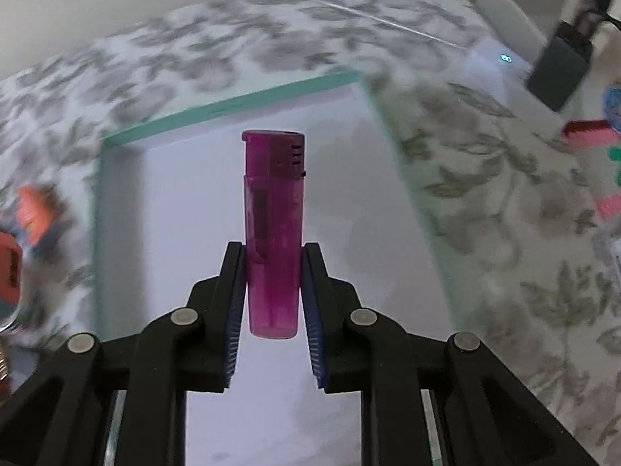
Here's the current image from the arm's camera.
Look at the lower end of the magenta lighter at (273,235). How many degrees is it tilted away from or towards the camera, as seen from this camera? Away by 21 degrees
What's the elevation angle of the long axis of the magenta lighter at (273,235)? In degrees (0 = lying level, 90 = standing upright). 37 degrees
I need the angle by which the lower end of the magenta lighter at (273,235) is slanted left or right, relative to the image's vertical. Right by 1 degree
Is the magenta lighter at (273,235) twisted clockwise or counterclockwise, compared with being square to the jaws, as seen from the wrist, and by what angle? Counterclockwise by 1 degree
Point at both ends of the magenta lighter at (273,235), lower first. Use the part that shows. (274,339) and (271,129)
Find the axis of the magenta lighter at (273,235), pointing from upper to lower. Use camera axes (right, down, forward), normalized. [-0.01, 0.95, 0.32]
